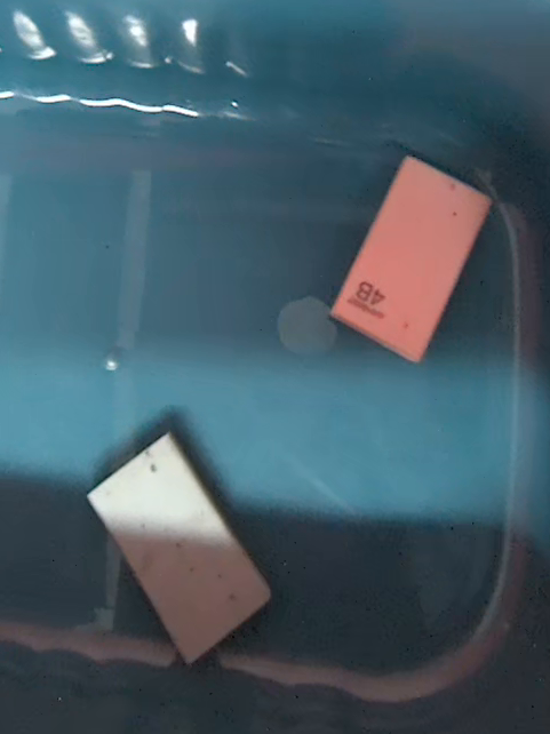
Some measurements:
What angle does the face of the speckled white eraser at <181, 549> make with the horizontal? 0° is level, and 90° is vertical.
1 degree.
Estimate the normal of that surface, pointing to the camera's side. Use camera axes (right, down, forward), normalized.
(0.02, -0.06, -1.00)
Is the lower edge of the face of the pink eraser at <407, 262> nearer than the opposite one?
Yes.
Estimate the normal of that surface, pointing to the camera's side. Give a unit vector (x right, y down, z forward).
(0.01, -0.08, -1.00)
